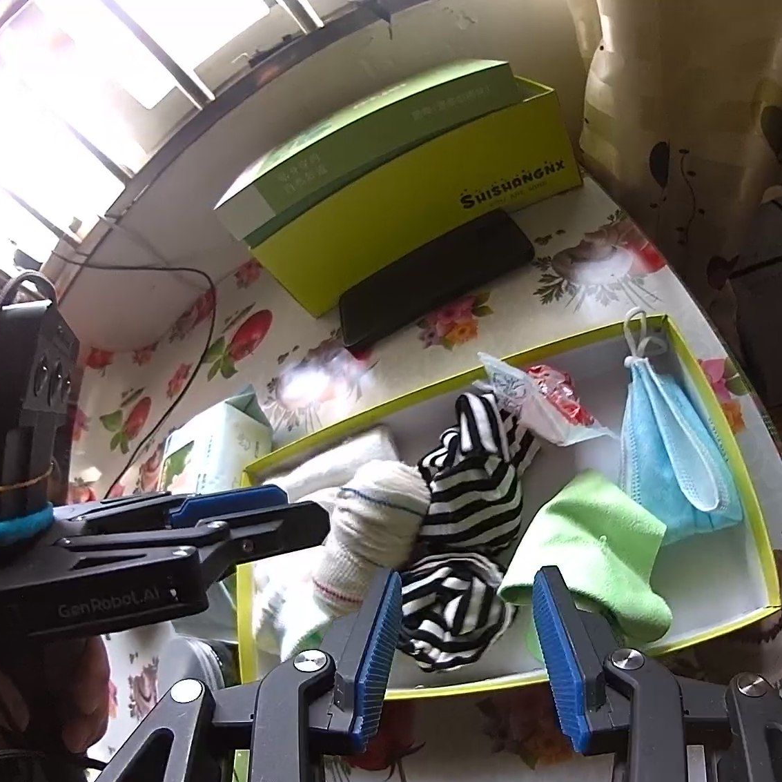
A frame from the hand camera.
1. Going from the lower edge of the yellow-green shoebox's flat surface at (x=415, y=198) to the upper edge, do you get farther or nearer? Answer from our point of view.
nearer
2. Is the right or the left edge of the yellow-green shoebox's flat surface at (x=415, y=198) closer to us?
left
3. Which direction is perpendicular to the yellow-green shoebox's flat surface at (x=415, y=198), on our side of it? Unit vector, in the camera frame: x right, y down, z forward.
[0.18, 0.74, -0.64]
